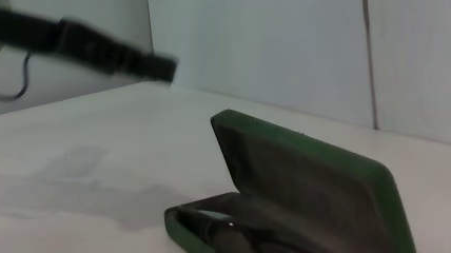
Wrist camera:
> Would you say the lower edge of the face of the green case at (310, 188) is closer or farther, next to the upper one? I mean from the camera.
farther
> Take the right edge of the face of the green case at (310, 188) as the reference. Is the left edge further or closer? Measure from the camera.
further
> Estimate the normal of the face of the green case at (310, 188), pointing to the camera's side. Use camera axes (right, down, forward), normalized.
[-0.74, 0.45, -0.50]
